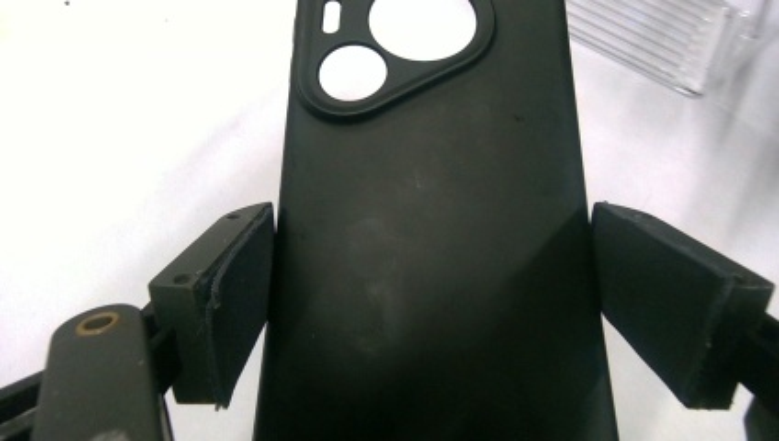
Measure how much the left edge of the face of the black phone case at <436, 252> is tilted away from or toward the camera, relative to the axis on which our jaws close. 3 deg away from the camera
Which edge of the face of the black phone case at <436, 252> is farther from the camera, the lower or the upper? the upper edge
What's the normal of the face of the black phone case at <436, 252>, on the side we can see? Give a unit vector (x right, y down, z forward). x=-0.06, y=-0.27, z=-0.96
